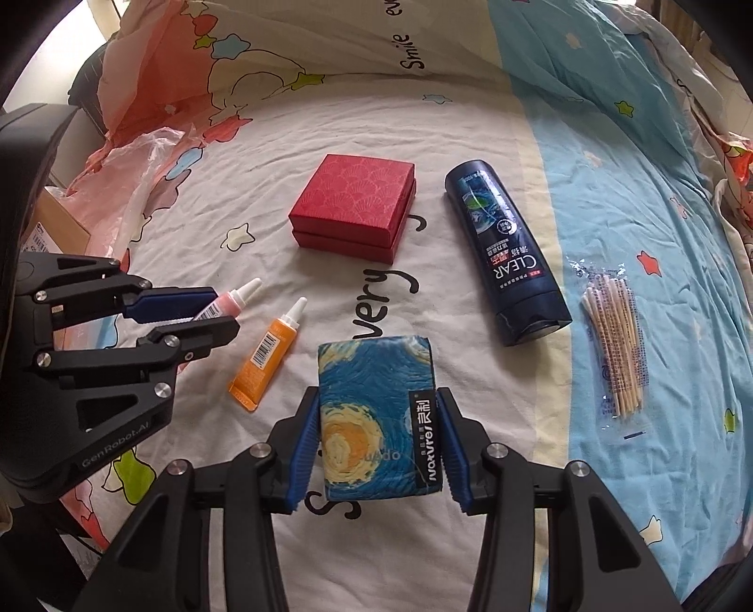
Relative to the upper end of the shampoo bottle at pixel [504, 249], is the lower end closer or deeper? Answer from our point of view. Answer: closer
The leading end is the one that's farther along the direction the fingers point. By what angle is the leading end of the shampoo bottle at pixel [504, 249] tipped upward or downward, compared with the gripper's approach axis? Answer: 53 deg up
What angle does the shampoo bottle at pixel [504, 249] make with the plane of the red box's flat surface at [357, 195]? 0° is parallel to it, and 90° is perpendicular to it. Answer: 2 deg
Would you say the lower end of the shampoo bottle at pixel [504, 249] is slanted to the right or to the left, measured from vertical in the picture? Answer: right
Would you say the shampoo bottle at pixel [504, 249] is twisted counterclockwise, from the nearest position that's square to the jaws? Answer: yes
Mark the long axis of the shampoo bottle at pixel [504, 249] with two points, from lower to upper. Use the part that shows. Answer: [538, 338] and [459, 164]
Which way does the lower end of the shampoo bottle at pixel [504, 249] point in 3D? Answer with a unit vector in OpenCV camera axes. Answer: (0.17, 0.89, -0.42)
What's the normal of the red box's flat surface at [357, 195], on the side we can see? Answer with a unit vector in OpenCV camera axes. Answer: (-0.08, -0.39, -0.92)
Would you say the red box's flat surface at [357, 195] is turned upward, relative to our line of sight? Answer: yes
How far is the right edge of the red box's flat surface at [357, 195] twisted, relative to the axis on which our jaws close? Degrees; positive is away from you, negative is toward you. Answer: -4
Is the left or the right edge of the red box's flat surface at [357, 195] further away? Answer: left
